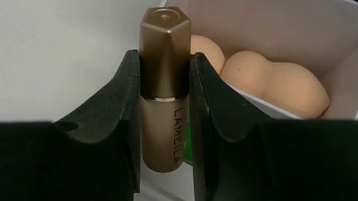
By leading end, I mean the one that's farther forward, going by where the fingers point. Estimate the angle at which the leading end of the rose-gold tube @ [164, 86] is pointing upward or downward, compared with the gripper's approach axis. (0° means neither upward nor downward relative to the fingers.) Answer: 59 degrees up
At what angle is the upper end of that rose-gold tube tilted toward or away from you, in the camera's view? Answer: 32 degrees toward
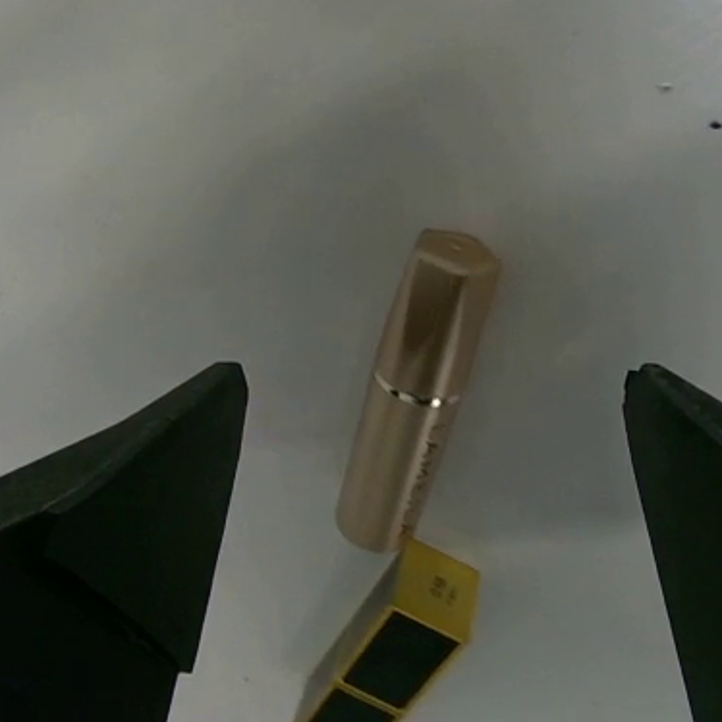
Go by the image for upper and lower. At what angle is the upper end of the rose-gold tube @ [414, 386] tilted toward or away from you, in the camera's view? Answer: 36 degrees toward
